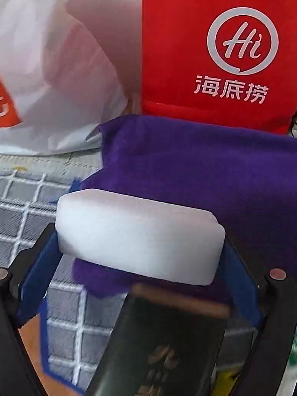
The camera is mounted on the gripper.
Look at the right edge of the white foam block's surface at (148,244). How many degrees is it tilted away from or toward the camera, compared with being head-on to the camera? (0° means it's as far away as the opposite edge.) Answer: toward the camera by 3°
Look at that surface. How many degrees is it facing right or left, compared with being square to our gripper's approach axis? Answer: left by 6°
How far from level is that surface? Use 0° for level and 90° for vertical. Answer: 41°
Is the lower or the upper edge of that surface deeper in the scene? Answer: the lower edge
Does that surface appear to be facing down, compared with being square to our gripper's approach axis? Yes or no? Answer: no
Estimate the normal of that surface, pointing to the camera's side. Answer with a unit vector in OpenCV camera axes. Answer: (-0.05, 0.20, -0.98)
